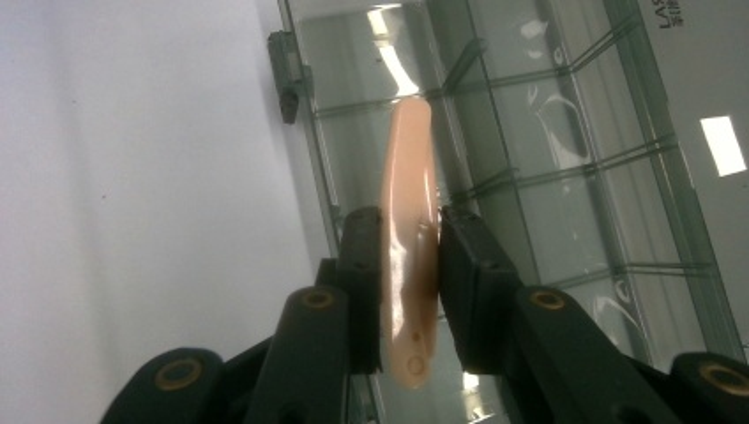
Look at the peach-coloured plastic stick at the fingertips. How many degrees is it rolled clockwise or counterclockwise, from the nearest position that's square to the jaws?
1 degree CCW
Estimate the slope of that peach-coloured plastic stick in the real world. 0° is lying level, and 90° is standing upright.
4 degrees
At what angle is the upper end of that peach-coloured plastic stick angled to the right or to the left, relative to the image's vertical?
0 degrees
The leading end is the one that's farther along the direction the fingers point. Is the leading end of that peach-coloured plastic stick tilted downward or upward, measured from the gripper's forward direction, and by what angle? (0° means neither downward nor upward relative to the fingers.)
71 degrees up
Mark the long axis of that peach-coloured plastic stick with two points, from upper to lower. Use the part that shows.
column 410, row 98 and column 412, row 387
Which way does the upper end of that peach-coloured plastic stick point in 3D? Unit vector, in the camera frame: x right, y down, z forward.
(0.00, -1.00, 0.03)
